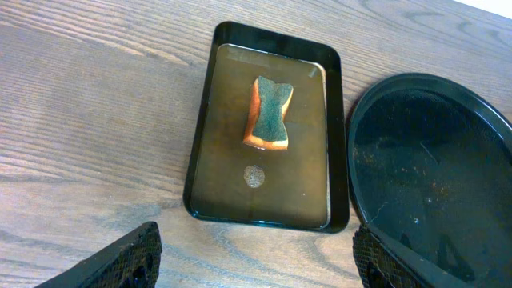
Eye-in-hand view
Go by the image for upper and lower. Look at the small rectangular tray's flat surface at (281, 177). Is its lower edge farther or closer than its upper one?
closer
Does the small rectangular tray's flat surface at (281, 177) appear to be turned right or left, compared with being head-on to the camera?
right
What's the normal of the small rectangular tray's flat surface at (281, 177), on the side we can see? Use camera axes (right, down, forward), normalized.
[0.23, -0.36, -0.90]
